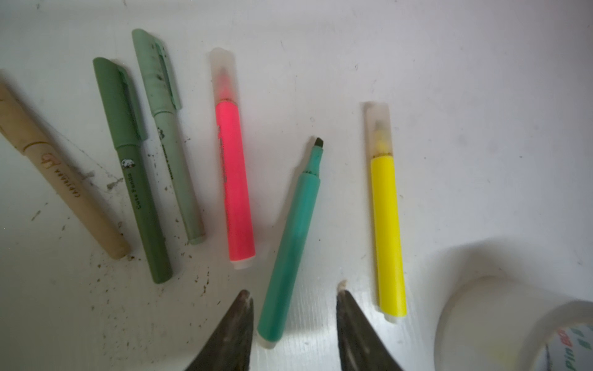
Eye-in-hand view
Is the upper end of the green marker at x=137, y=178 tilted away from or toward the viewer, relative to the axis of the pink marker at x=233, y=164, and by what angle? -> away by 4°
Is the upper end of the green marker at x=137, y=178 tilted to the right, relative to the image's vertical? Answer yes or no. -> no
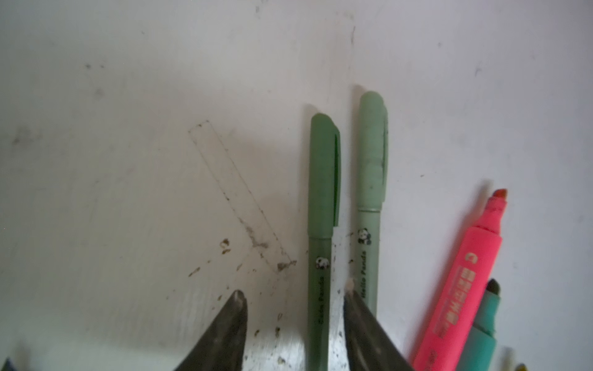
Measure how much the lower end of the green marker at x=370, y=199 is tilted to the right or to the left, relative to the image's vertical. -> left by 3°
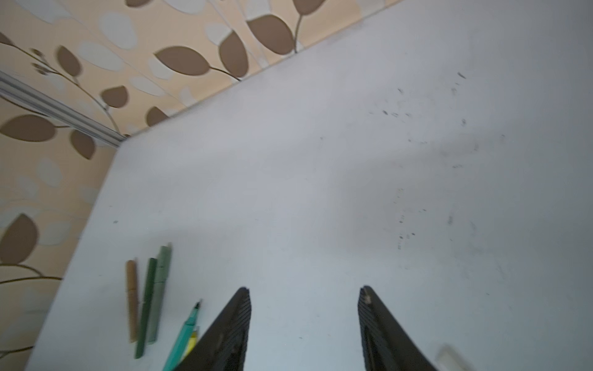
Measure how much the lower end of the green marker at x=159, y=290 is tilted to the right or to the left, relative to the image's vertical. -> left by 9°
